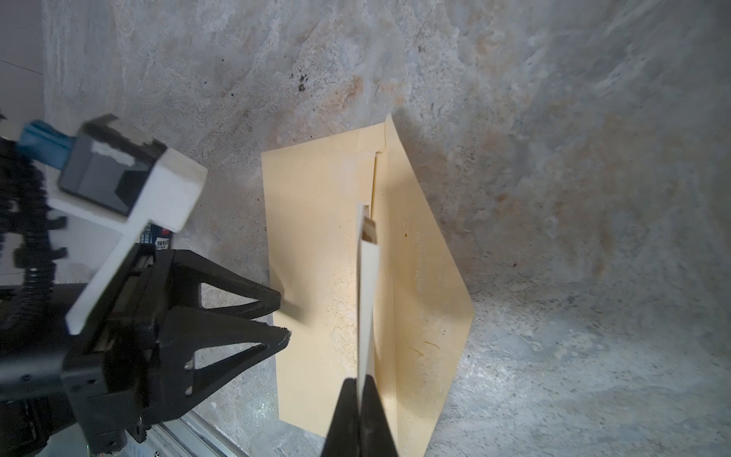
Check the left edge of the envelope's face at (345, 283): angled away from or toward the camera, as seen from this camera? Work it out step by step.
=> Normal (right, down, forward): [-0.41, 0.02, -0.91]
Result: away from the camera
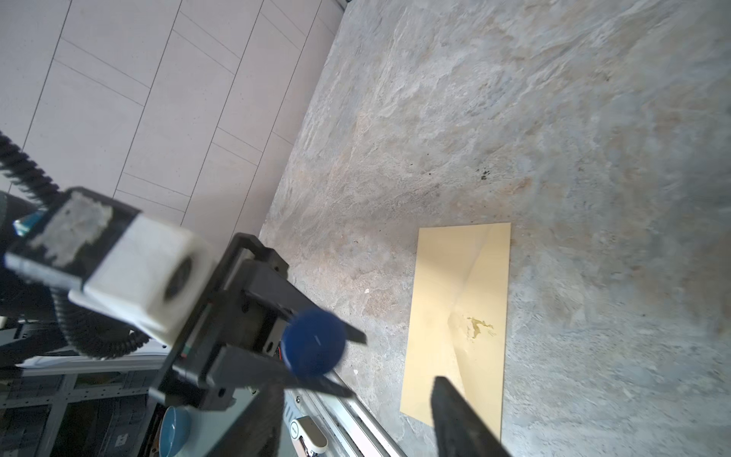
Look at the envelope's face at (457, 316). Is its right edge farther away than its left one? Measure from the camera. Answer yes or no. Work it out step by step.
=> Normal (right, down, forward): [-0.64, -0.28, -0.72]
Result: no
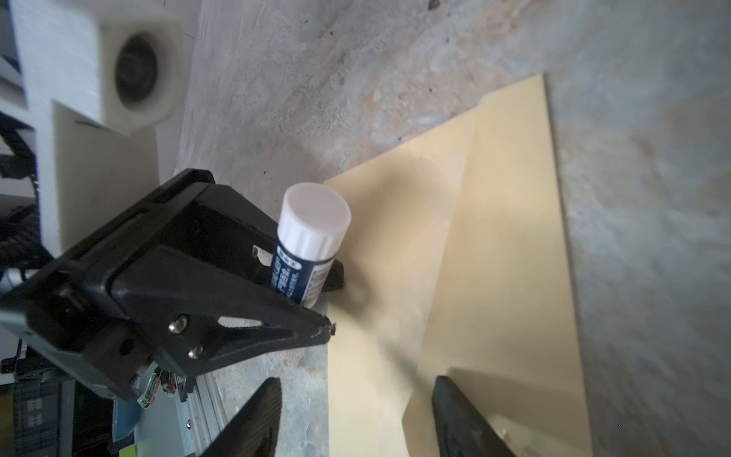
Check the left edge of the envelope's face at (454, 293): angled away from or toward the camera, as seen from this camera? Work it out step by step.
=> Normal (right, down, forward): [-0.66, -0.10, -0.74]
Result: away from the camera
